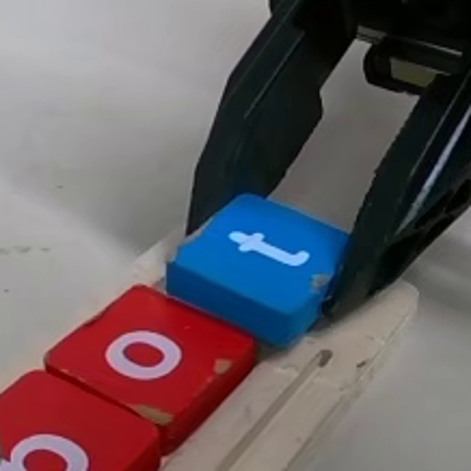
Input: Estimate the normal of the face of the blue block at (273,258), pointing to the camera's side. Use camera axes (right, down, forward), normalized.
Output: (0.04, -0.78, -0.63)
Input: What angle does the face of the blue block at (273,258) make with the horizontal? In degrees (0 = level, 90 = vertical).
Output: 7 degrees
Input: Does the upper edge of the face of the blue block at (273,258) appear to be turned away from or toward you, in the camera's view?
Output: Away from me
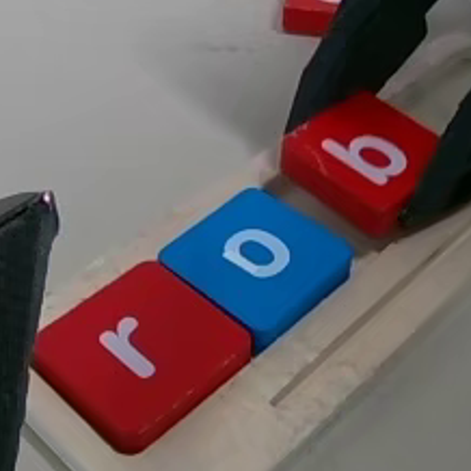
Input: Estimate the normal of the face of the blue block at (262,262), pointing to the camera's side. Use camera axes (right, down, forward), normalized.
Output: (0.08, -0.65, -0.75)
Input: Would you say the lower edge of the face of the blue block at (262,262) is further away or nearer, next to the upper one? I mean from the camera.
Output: Nearer
